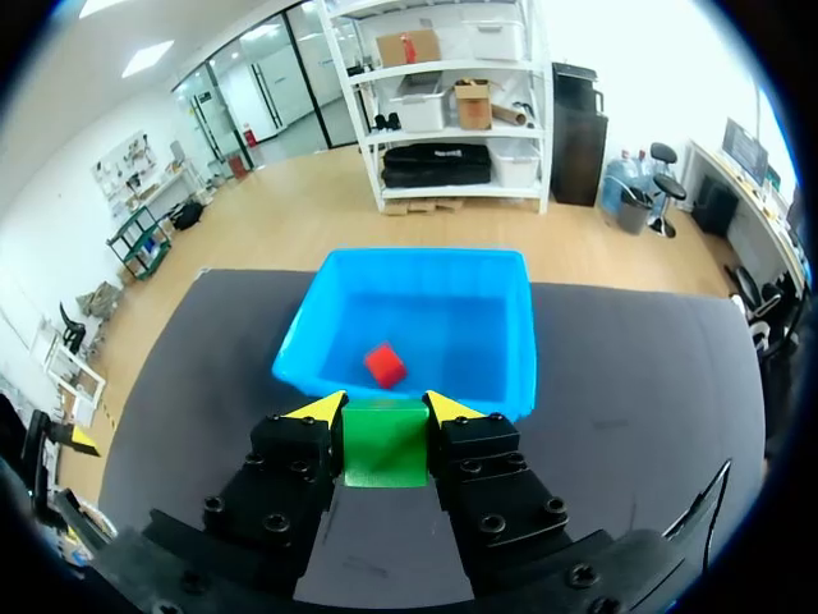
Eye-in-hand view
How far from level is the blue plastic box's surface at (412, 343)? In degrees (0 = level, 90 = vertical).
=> 2 degrees
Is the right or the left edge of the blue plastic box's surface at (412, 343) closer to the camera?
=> right
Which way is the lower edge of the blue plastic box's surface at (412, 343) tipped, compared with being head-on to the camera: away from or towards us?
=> towards
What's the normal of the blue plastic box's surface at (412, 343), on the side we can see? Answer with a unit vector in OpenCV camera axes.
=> [-0.16, -0.59, -0.79]
